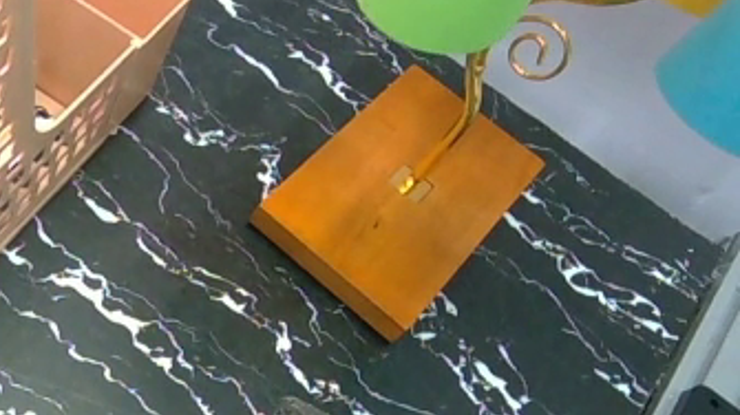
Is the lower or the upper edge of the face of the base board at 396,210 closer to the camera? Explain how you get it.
Normal (right, down, forward): (0.47, -0.56, -0.68)
Result: Lower.
